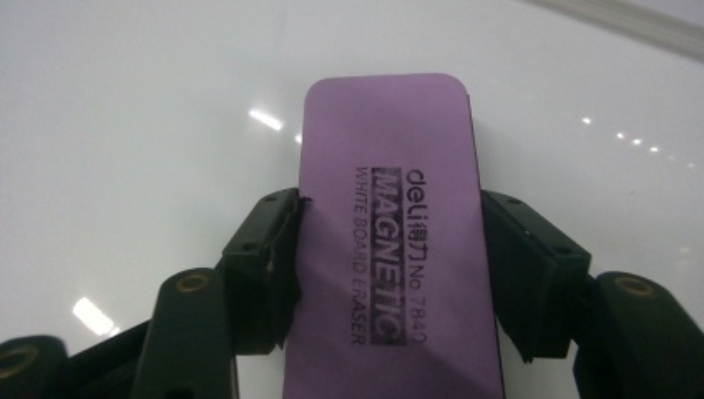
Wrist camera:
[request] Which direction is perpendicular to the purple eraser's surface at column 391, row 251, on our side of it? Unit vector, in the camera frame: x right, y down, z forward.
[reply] x=-0.08, y=-0.31, z=-0.95
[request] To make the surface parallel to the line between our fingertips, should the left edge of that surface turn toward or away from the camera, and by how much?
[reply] Turn it 5° toward the camera.
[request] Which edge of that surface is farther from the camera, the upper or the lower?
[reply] Upper.
